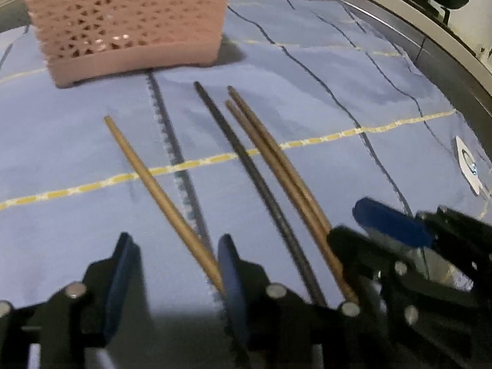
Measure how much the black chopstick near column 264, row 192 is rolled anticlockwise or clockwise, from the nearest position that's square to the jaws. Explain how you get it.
Ends: upper column 194, row 82; lower column 321, row 306
Axis, lower to upper (right, down, forward): (-0.46, -0.81, 0.37)
Fingers: (-0.28, -0.27, 0.92)
Result: Anticlockwise by 28°.
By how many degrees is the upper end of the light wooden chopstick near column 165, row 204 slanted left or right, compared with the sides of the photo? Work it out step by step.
Ends: upper column 104, row 116; lower column 227, row 290
Result: Left by 35°.
